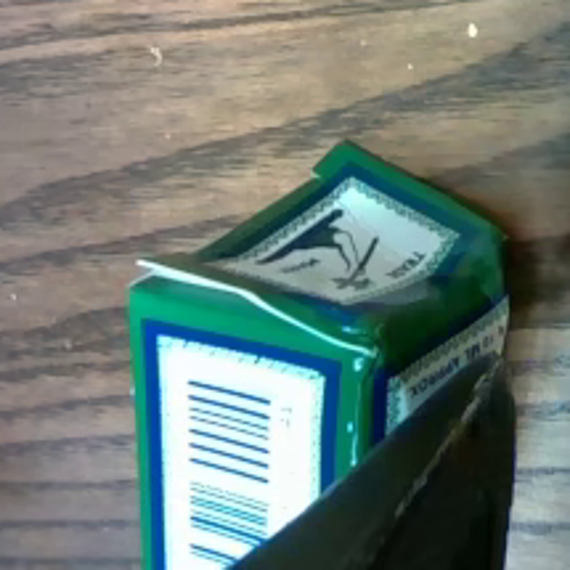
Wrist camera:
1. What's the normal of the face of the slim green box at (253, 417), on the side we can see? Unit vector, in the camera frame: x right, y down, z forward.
[-0.57, 0.41, -0.71]
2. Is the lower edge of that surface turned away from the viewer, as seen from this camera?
Yes.
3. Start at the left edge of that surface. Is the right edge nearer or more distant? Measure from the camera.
Nearer.
